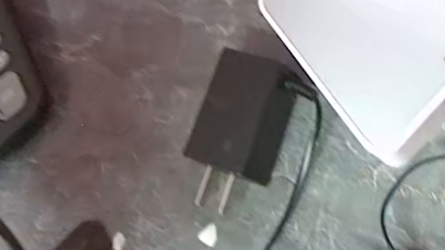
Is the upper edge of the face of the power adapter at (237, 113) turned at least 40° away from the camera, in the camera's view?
no
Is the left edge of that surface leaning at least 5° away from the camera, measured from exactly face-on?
yes
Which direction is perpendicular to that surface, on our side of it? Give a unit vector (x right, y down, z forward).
[-0.47, -0.26, -0.84]
